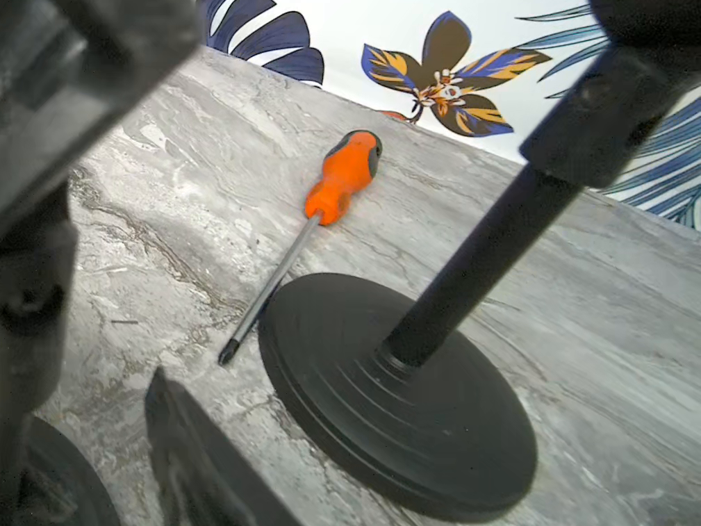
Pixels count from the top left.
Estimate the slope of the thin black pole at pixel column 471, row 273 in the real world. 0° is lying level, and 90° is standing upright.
86°.
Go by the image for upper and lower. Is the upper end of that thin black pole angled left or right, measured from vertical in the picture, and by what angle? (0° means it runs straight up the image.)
39° right.
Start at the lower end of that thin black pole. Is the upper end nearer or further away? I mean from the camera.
Nearer.
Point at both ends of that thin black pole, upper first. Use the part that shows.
column 552, row 174 and column 399, row 361
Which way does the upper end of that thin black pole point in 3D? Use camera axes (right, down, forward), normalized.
[0.39, -0.69, -0.61]
